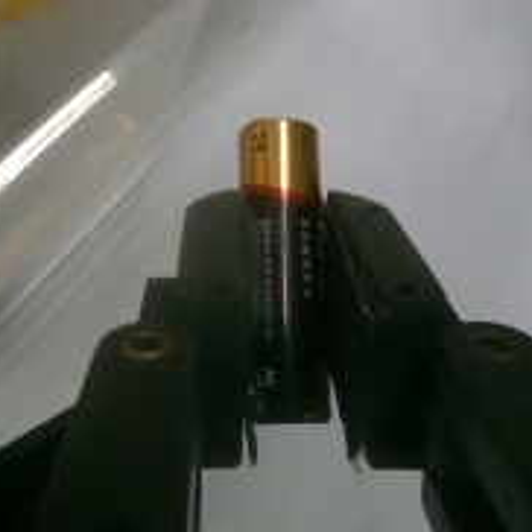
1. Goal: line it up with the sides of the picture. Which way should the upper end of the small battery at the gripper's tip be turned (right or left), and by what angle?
turn it 3 deg right
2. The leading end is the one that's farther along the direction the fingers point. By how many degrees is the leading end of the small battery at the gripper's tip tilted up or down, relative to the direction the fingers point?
62 deg up
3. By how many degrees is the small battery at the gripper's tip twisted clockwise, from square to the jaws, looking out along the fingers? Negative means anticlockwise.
-2
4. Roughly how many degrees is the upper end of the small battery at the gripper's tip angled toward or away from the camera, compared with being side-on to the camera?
5 deg away from the camera
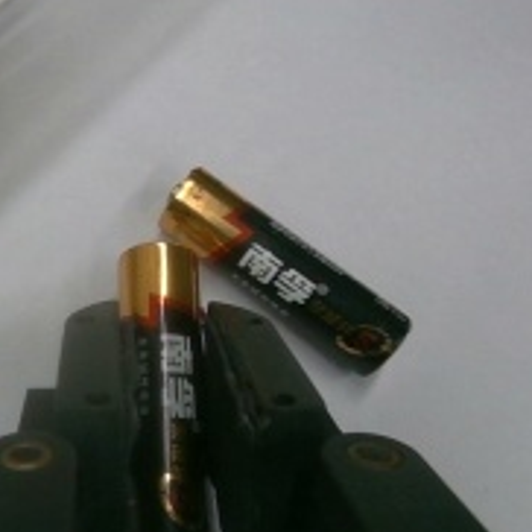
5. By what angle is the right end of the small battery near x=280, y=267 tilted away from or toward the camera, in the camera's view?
0 deg
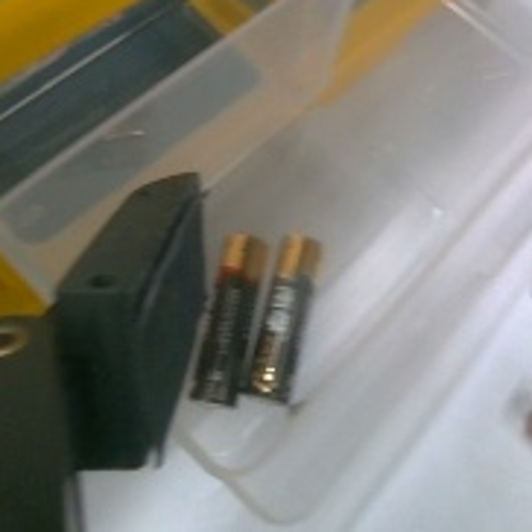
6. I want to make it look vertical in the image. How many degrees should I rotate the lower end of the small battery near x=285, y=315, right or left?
turn it 14 deg right
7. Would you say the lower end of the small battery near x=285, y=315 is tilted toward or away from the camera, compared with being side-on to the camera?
toward the camera
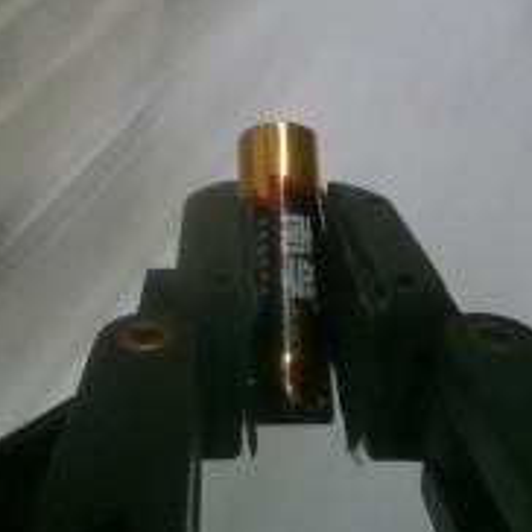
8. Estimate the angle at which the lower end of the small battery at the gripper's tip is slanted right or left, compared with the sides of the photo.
4 deg right
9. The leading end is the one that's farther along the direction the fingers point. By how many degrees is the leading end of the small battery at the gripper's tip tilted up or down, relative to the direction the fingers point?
42 deg up
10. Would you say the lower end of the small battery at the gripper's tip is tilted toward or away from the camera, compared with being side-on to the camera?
toward the camera
